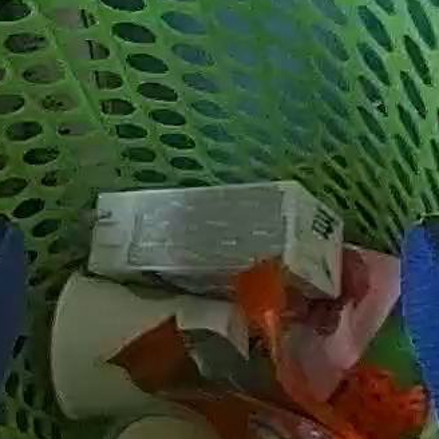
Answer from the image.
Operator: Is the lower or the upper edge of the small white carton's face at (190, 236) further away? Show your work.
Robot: Normal (right, down, forward): x=-0.39, y=-0.39, z=-0.83
Result: Upper.
